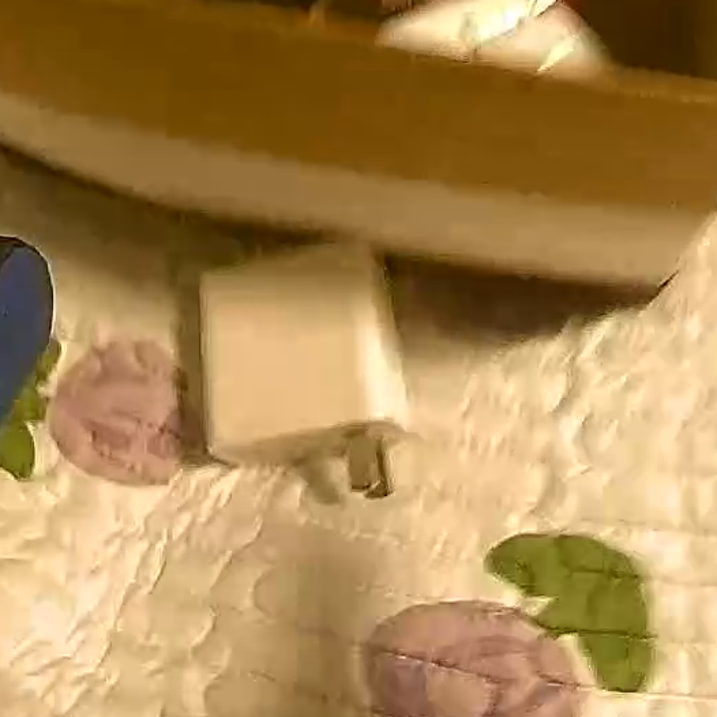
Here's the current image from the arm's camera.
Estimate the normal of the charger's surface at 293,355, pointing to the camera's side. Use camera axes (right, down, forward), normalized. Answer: [-0.18, -0.31, -0.93]
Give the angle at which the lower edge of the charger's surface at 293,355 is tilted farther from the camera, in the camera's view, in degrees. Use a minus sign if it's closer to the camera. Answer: -19
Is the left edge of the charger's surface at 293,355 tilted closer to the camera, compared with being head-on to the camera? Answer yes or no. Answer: No.
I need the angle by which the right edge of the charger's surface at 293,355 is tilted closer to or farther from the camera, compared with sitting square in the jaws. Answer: 8° closer to the camera.
